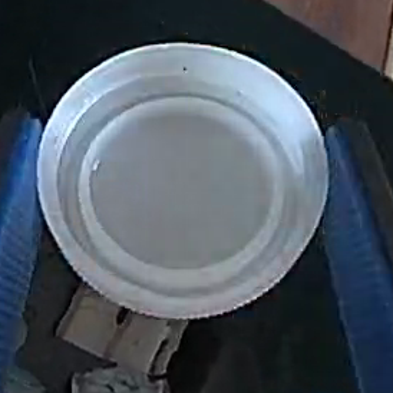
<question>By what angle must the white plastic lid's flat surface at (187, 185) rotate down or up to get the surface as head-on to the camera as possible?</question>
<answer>turn it 2 deg down</answer>
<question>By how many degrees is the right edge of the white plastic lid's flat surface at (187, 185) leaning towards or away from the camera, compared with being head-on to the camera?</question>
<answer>4 deg away</answer>
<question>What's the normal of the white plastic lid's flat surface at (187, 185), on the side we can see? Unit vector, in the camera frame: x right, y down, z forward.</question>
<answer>x=0.08, y=-0.02, z=-1.00</answer>
